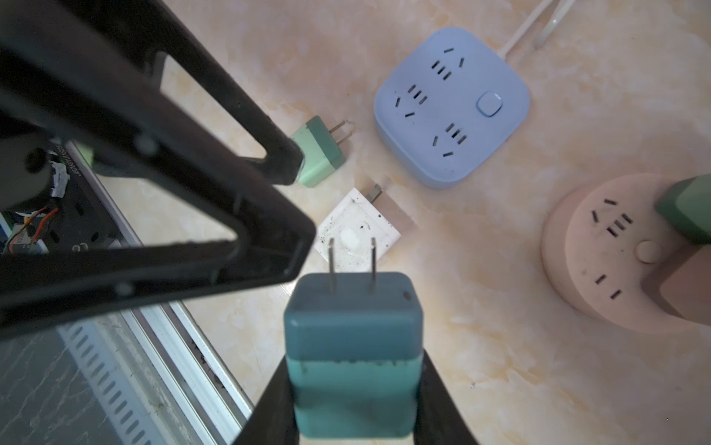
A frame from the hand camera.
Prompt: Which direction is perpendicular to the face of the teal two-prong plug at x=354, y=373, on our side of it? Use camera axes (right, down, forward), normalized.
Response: [0.01, 0.25, -0.97]

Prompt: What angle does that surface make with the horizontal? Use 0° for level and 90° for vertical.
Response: 20°

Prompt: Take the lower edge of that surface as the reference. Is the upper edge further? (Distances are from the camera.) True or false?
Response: false

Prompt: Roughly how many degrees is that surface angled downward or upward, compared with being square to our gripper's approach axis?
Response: up by 12°

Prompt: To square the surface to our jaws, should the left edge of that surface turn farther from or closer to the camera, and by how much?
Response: turn it closer to the camera by 1°

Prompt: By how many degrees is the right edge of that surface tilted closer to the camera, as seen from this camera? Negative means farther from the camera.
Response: 0

